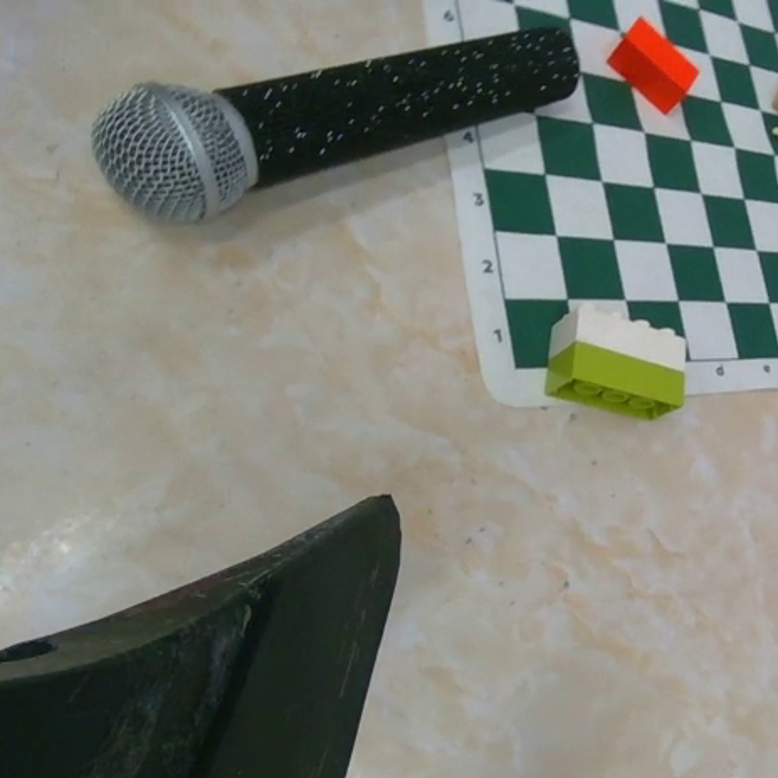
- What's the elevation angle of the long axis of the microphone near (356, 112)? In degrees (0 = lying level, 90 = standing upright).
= 4 deg.
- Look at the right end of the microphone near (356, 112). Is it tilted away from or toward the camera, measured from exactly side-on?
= Away.
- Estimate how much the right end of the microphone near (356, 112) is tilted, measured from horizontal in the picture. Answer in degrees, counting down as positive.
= -14
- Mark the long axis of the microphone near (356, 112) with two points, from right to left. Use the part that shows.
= (577, 56) and (105, 176)
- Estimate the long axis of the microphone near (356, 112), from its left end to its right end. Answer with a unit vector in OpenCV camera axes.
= (0.79, -0.46, 0.41)
